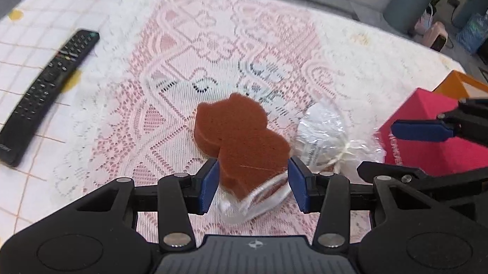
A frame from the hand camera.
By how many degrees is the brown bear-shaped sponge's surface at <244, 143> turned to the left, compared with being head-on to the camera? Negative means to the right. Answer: -13
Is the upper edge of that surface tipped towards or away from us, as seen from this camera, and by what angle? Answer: 31° away
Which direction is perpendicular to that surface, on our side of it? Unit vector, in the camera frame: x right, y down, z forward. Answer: x=0.20, y=-0.52, z=-0.83
